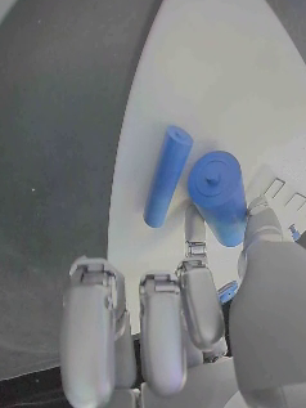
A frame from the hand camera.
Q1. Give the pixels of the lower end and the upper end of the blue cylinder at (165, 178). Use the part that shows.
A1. (150, 226) and (183, 130)

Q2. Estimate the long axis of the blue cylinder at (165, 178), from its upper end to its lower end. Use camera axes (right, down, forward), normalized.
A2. [-0.25, 0.71, 0.66]

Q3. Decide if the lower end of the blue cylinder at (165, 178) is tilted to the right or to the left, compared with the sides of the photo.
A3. left

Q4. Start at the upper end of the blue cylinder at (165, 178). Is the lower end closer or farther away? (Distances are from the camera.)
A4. farther away

